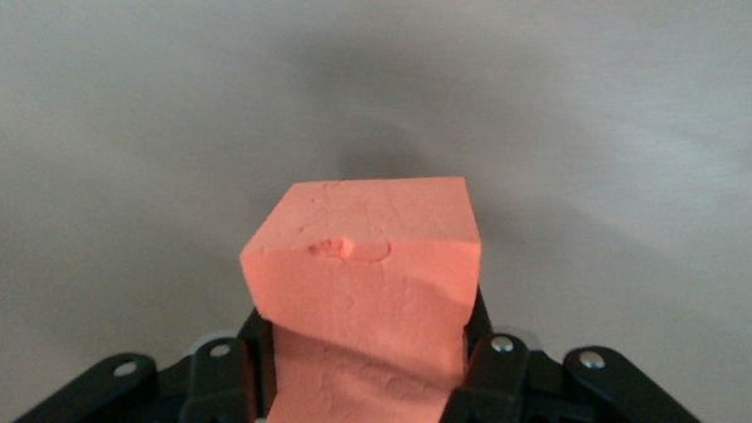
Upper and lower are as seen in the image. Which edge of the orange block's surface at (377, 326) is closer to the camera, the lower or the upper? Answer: upper
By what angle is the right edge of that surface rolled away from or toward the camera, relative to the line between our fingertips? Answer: 3 degrees toward
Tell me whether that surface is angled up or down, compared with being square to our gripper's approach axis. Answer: down
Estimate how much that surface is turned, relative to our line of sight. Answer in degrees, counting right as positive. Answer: -7
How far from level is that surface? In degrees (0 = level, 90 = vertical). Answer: 17 degrees
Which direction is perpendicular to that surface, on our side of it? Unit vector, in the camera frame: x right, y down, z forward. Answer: (-0.10, 0.46, -0.88)
